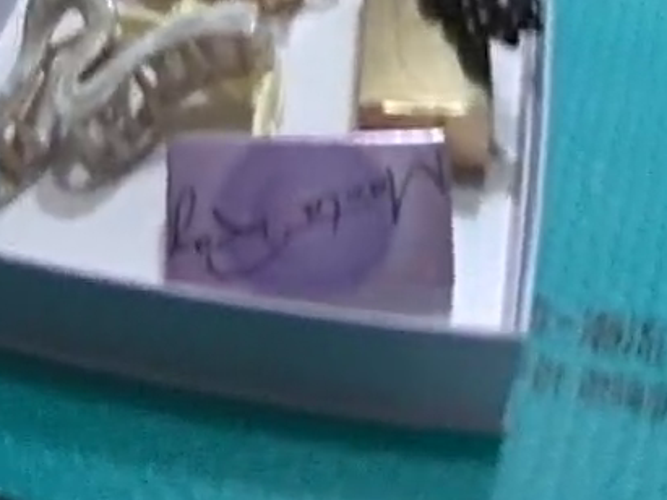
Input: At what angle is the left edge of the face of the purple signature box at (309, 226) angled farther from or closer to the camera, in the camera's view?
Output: 3° farther
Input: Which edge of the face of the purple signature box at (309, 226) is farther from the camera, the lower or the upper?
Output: upper
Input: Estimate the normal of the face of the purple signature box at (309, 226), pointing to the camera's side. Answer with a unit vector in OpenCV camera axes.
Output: x=-0.02, y=-0.12, z=-0.99
